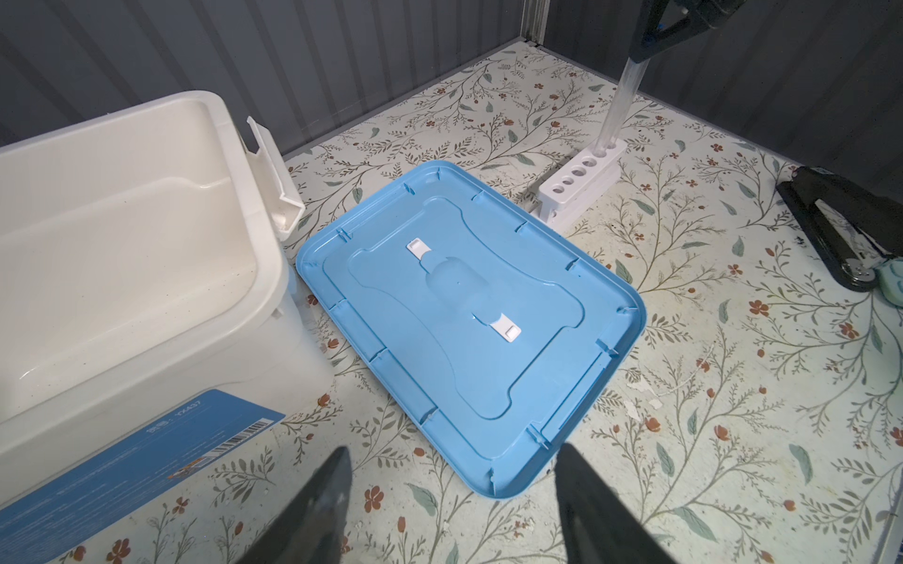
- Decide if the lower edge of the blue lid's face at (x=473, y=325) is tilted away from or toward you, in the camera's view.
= toward me
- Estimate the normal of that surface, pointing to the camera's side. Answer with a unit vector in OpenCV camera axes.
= (-0.03, -0.54, -0.84)
